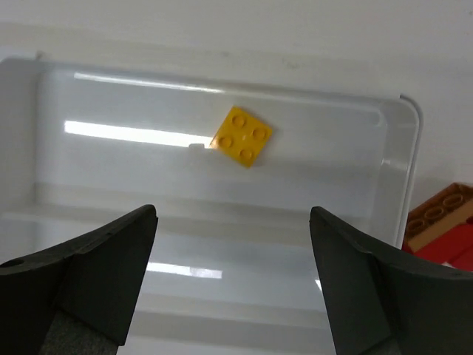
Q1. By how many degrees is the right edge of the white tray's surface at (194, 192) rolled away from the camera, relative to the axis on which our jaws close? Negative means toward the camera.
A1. 1

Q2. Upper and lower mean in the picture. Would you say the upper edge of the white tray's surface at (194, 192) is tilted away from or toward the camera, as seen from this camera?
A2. toward

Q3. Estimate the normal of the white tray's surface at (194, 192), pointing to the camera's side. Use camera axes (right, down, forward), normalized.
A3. x=-0.01, y=0.16, z=-0.99

